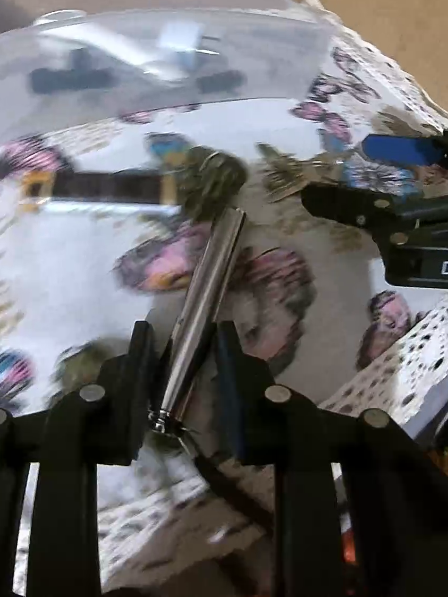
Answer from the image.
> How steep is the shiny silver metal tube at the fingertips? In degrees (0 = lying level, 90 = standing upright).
0 degrees
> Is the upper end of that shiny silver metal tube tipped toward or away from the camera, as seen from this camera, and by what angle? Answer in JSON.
{"direction": "away", "degrees": 25}
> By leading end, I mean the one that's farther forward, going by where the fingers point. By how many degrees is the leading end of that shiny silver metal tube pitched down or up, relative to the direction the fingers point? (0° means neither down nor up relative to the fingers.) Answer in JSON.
{"direction": "up", "degrees": 41}
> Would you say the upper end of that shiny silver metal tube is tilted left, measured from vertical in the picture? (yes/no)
no
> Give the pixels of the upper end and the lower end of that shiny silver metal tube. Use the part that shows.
[233, 207] and [157, 431]
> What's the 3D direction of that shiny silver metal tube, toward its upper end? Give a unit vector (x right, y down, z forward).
x=0.25, y=-0.86, z=0.45
